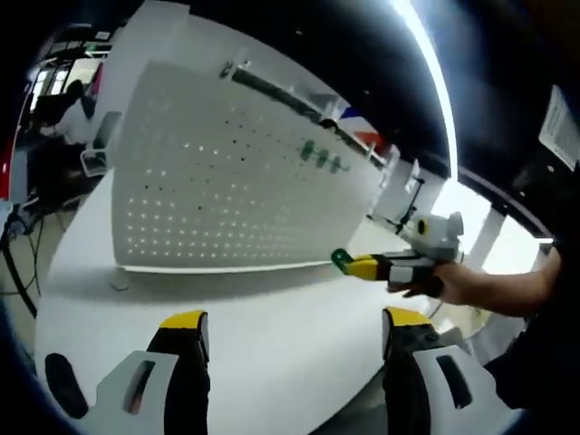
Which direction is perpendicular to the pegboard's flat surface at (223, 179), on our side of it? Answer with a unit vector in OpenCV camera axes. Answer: x=0.54, y=0.48, z=-0.69
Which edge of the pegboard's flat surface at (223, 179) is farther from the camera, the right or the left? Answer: Right.
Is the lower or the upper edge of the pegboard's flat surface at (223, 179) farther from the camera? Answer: Lower.
